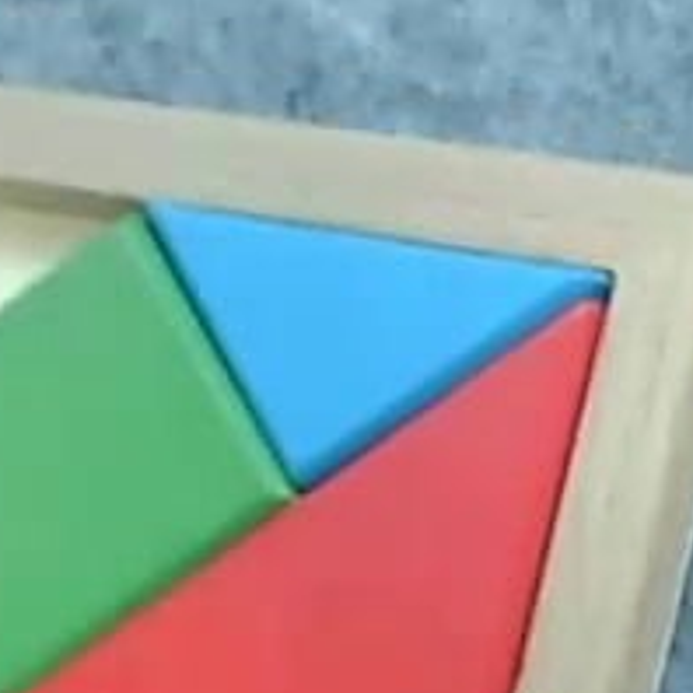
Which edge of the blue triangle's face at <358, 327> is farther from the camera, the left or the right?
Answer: Left
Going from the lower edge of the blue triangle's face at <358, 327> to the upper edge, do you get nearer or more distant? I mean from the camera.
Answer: More distant
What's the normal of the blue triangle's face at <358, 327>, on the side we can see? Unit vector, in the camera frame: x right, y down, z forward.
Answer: [-0.49, -0.35, -0.80]
